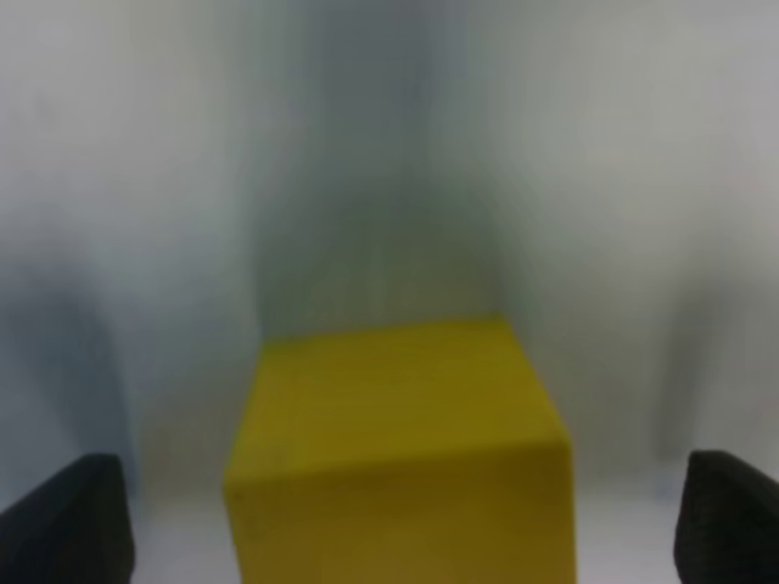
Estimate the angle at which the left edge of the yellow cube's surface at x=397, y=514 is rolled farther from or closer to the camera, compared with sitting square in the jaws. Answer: Closer by 3°.
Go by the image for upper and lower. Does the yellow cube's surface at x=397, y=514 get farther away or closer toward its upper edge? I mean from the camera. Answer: Closer.
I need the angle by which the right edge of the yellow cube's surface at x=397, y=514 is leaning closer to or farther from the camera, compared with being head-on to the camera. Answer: Farther by 4°.
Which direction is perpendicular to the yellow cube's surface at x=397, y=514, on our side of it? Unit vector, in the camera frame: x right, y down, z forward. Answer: [0.06, 0.26, -0.96]
